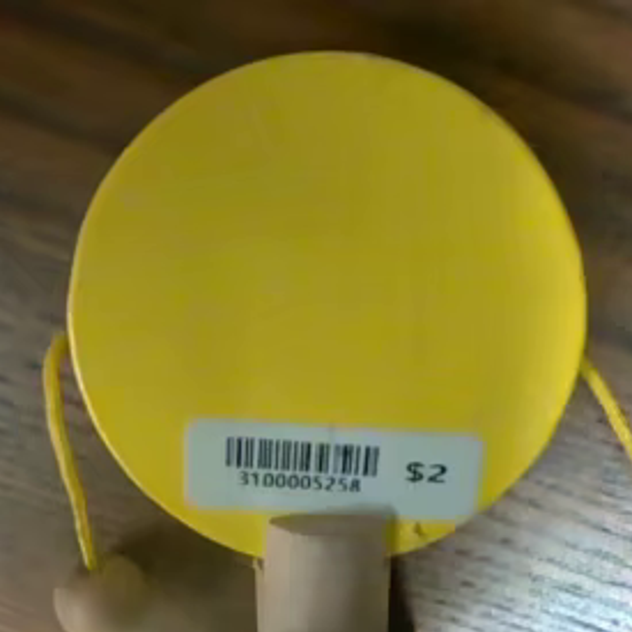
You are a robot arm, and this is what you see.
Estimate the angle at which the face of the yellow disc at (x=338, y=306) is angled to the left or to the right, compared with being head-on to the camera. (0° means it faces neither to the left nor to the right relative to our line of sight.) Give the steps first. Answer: Normal (right, down, forward): x=-0.05, y=0.14, z=-0.99
Result: to the left by 1°
